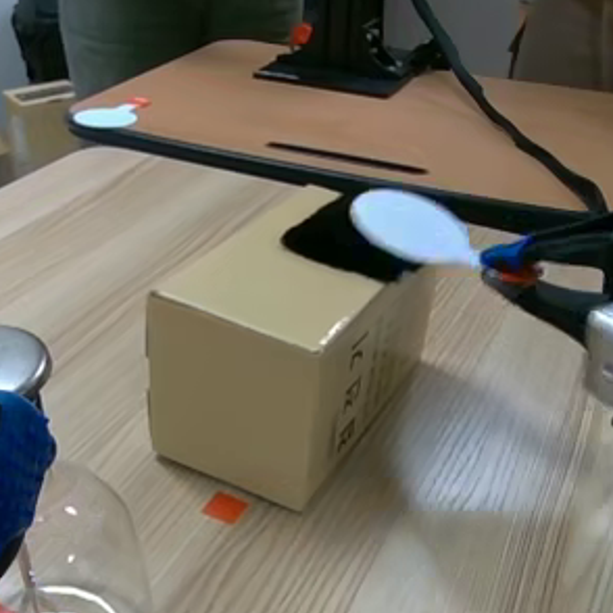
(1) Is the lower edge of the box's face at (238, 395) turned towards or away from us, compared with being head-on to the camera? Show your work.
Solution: Normal (right, down, forward): [-0.45, 0.39, -0.80]
Result: away from us
